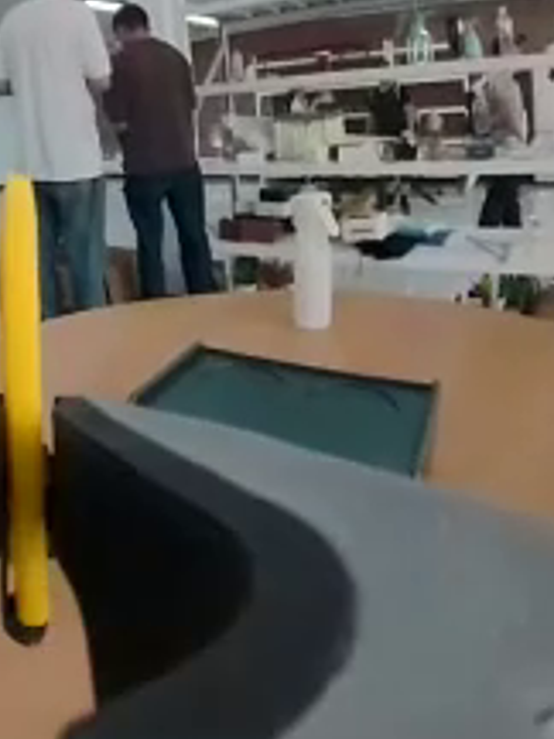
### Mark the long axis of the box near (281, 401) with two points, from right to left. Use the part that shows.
(431, 432) and (143, 365)

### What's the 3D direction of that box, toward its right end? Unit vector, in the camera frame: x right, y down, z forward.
[0.94, 0.19, -0.30]

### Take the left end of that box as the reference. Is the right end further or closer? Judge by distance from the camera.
closer

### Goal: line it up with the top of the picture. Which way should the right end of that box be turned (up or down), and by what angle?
turn it 13 deg up

